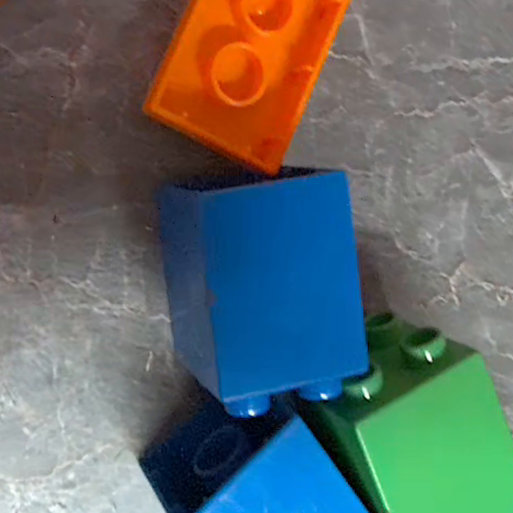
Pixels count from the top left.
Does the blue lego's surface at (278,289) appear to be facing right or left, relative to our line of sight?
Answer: right
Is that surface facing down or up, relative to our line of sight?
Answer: down
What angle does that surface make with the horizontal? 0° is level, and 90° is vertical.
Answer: 0 degrees
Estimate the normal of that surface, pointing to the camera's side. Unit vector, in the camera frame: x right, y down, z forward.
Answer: x=0.38, y=0.13, z=-0.92
